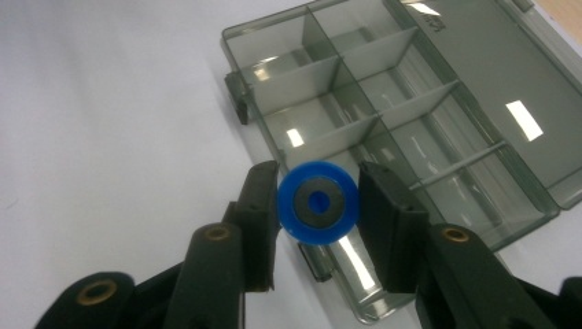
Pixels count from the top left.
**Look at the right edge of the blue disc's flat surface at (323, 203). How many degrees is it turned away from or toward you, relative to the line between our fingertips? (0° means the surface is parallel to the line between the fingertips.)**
7 degrees toward me.

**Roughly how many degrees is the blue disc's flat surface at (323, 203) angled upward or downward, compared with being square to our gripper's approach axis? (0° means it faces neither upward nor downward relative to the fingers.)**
22 degrees upward.

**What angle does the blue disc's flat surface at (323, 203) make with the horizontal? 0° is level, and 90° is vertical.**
19 degrees.

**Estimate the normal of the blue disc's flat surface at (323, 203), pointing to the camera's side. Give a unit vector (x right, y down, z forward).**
[-0.11, -0.06, -0.99]

